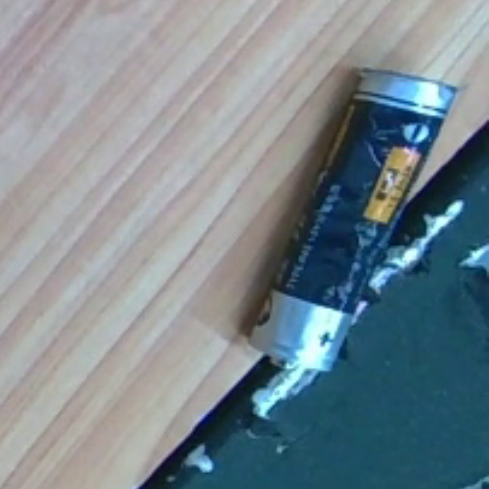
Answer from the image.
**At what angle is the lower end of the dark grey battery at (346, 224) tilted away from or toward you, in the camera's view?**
2° away

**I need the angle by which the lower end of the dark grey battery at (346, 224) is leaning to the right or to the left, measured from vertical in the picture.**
23° left

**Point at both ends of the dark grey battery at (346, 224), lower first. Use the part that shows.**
(286, 366) and (409, 75)

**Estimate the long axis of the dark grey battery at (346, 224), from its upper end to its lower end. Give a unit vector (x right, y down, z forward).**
x=-0.33, y=0.94, z=0.07

